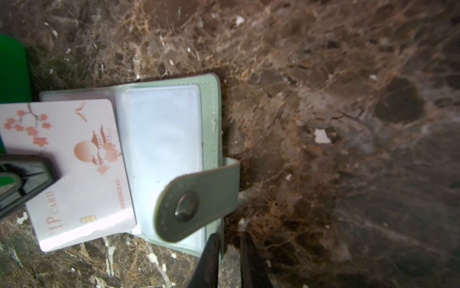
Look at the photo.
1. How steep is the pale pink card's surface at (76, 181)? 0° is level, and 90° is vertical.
45 deg
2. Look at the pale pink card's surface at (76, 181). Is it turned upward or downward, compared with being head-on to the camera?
down
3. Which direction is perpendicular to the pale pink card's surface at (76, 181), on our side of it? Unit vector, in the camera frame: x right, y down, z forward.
(0.44, 0.09, -0.89)
